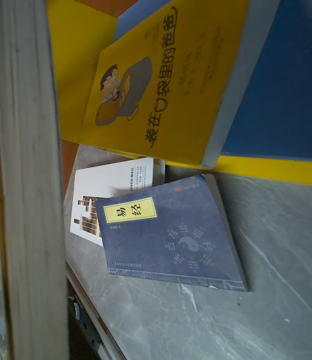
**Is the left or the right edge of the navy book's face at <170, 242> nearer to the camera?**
right

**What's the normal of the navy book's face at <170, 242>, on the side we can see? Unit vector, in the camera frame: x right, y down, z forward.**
[-0.49, -0.07, -0.87]

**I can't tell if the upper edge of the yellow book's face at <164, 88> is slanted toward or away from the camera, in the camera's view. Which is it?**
away

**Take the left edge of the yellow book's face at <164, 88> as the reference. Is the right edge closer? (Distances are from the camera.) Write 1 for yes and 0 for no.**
1

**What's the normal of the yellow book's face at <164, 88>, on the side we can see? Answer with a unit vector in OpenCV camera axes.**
[-0.70, -0.13, -0.70]

